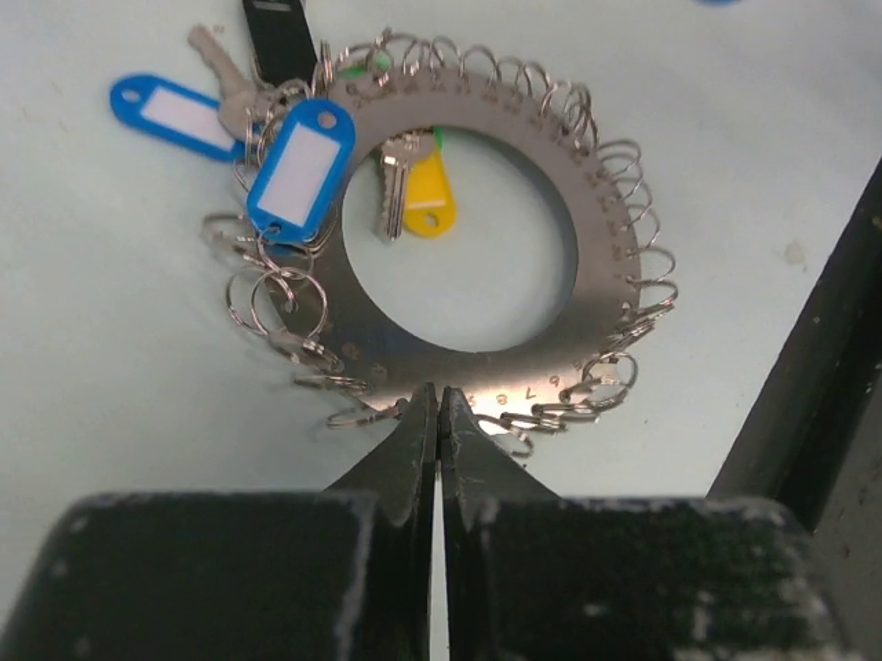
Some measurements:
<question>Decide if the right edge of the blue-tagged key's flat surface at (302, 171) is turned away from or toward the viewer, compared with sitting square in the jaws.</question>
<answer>Away</answer>
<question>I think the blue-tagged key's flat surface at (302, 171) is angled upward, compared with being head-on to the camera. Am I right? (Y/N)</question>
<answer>Y</answer>
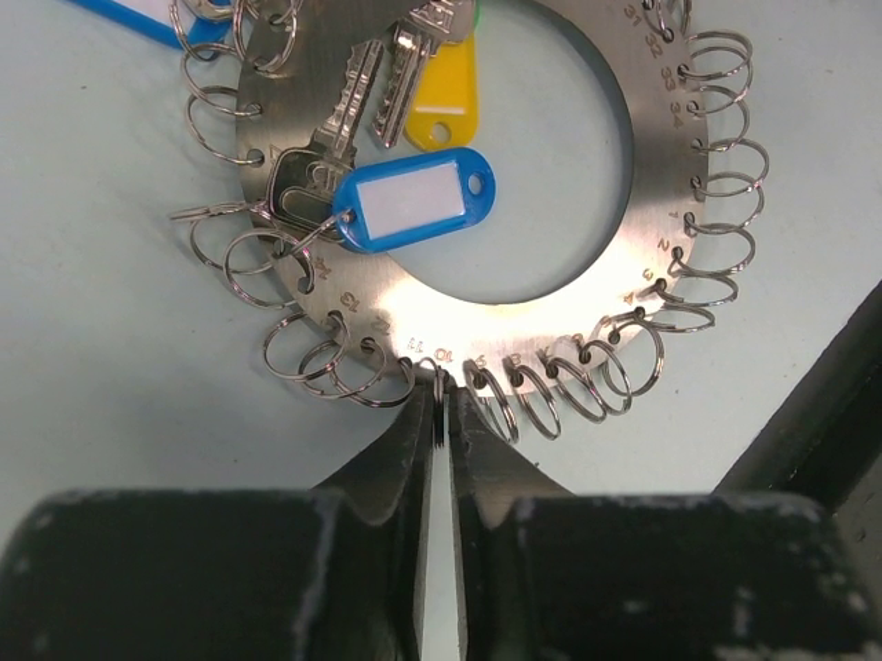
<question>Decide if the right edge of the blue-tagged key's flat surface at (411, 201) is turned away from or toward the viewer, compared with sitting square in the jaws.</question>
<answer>Away</answer>
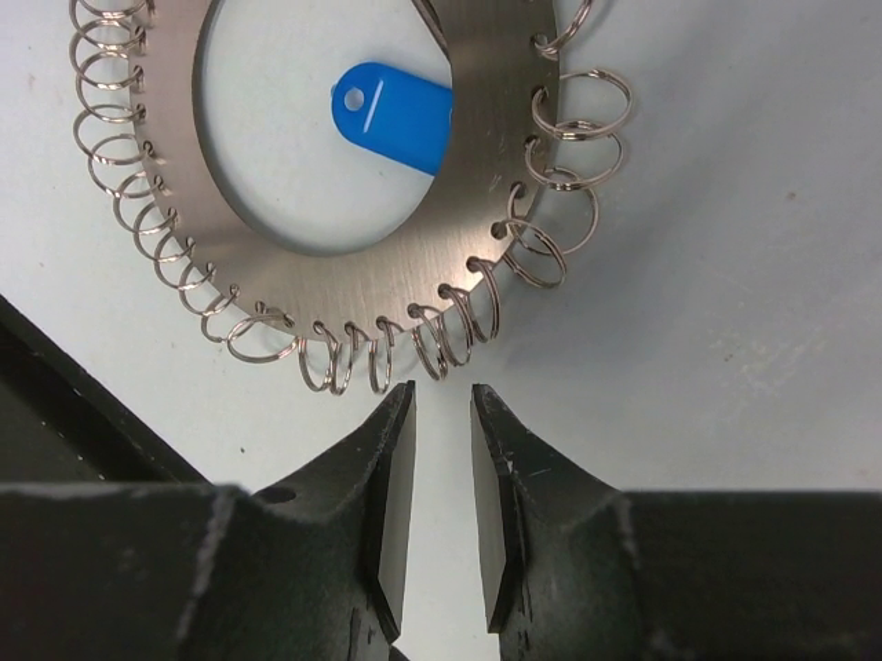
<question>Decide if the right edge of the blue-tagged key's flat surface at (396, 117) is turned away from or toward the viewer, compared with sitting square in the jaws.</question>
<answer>Toward</answer>
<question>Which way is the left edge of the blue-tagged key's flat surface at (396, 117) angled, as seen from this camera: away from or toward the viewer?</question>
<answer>Away</answer>
